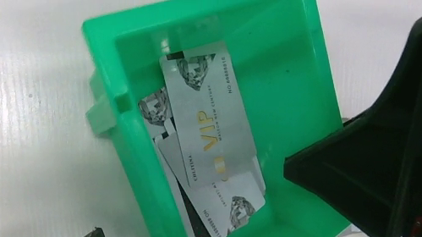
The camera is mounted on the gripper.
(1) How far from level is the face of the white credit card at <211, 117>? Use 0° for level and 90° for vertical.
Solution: 0°
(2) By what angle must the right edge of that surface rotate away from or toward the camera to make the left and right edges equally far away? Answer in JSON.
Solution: {"turn": "toward", "degrees": 26}
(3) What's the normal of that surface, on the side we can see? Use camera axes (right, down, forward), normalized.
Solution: [0.44, -0.08, -0.90]
